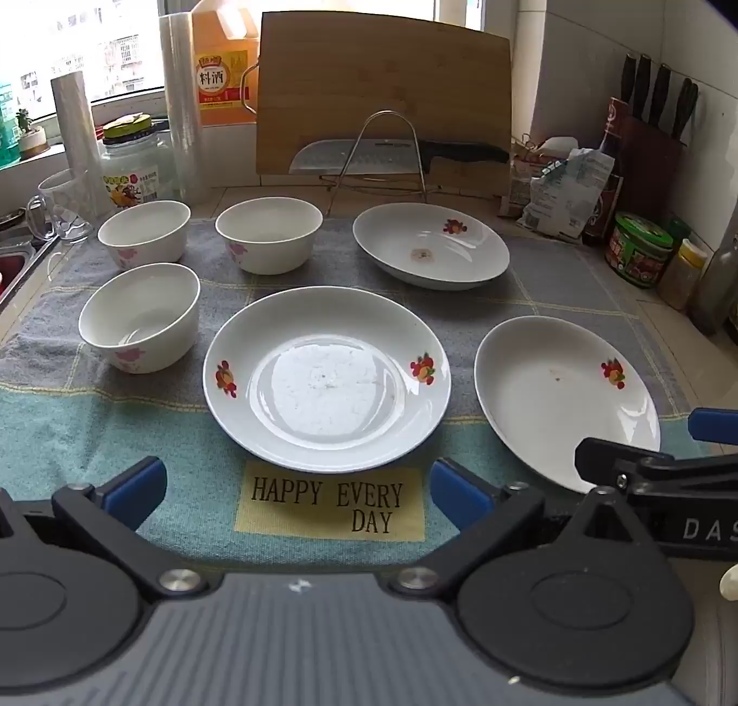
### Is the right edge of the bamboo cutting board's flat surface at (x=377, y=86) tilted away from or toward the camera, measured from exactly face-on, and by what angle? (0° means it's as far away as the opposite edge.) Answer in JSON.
{"direction": "away", "degrees": 7}

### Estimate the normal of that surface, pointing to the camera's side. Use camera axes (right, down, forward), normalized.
[0.09, 0.38, -0.92]

